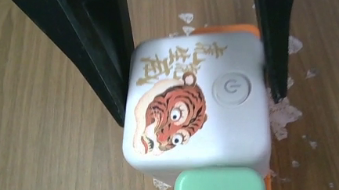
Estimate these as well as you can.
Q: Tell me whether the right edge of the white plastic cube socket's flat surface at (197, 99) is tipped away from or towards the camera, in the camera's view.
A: towards the camera
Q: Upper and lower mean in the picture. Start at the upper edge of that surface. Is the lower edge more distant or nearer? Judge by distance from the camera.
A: nearer
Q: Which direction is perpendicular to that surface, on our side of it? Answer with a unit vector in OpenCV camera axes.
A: x=-0.24, y=-0.41, z=-0.88
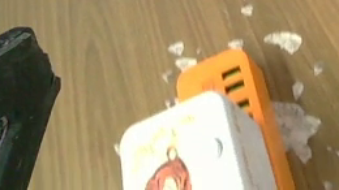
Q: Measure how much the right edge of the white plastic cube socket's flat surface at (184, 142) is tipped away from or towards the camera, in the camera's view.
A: 26° towards the camera
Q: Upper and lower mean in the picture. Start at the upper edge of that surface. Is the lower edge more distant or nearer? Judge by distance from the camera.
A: nearer
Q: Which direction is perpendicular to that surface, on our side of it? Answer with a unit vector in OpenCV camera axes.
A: x=-0.44, y=-0.33, z=-0.83
